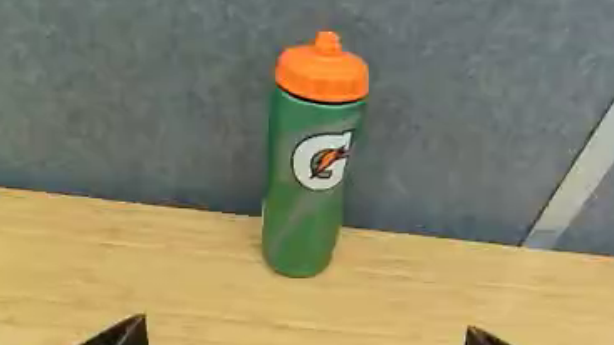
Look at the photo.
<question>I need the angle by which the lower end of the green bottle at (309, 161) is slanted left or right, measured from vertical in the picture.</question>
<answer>7 deg left</answer>
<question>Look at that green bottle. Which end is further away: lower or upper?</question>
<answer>lower</answer>
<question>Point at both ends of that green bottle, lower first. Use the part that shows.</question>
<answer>(295, 276) and (325, 31)</answer>
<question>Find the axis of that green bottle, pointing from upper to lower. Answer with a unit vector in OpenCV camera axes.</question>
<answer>x=-0.10, y=0.85, z=0.52</answer>
